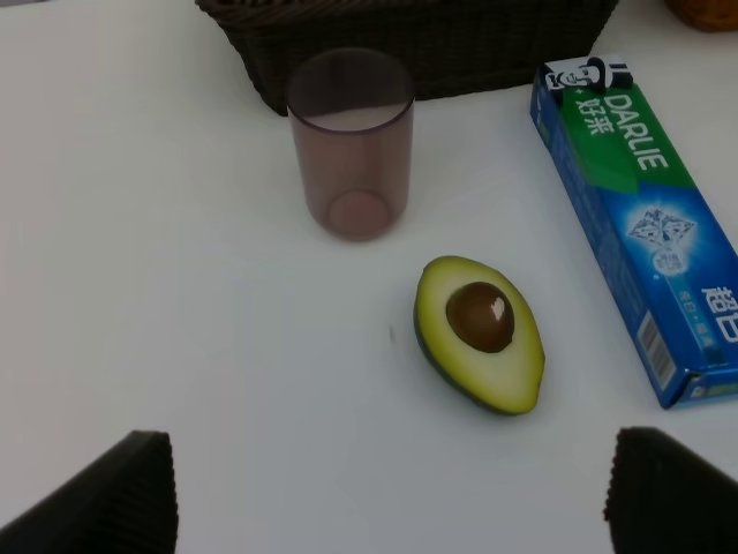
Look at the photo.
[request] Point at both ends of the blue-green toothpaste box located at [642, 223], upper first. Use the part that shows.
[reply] [567, 53] and [721, 399]
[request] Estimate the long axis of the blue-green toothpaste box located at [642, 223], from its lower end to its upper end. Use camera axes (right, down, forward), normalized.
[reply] x=-0.14, y=-0.83, z=0.54
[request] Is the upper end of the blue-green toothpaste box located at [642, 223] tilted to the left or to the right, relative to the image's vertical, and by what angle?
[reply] 24° to the left
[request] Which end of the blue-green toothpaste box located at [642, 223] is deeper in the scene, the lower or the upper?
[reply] The upper end
